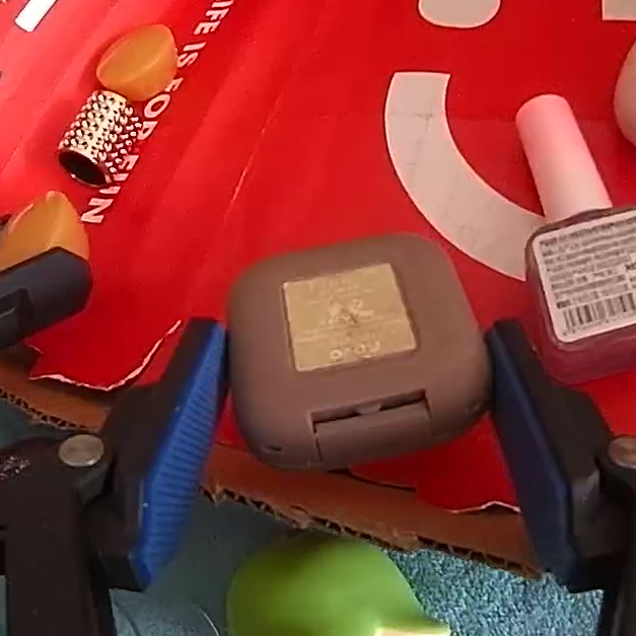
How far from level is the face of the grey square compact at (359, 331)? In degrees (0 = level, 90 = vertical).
12 degrees.

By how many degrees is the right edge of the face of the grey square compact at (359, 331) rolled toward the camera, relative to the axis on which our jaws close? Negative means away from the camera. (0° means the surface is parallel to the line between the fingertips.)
7

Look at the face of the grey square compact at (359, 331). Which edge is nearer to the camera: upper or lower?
Lower.

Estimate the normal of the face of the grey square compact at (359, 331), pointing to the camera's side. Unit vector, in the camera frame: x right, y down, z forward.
[-0.16, -0.56, -0.81]

